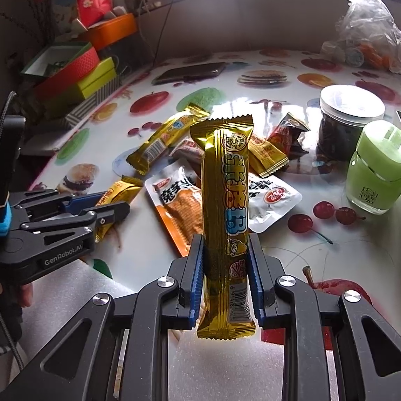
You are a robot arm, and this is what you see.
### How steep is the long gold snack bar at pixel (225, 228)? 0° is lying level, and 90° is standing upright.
34 degrees

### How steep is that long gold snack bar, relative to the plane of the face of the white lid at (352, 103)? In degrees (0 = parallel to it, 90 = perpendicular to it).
32 degrees

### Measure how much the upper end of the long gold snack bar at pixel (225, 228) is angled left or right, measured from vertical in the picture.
0 degrees

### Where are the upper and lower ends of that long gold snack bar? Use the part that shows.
(225, 115) and (225, 339)

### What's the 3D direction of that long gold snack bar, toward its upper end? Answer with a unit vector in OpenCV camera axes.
[0.01, -1.00, 0.04]

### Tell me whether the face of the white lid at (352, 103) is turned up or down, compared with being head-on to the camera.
up

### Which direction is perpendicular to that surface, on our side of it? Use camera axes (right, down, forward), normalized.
[-0.28, -0.57, -0.77]

